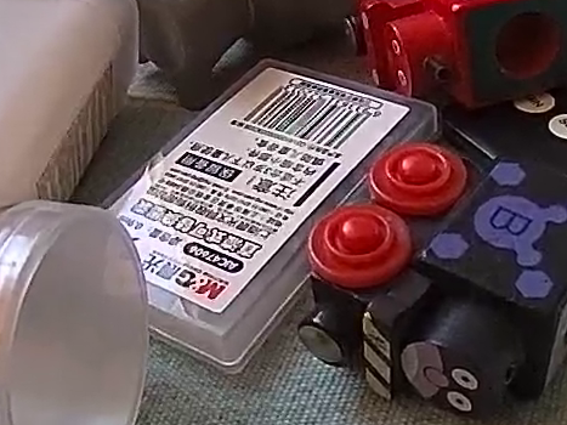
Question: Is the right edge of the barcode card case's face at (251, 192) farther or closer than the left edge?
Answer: Closer.

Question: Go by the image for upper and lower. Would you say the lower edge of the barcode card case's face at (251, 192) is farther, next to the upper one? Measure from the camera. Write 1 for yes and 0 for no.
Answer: 0

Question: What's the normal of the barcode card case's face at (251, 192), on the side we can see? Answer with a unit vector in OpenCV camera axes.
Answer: [-0.15, -0.74, -0.65]

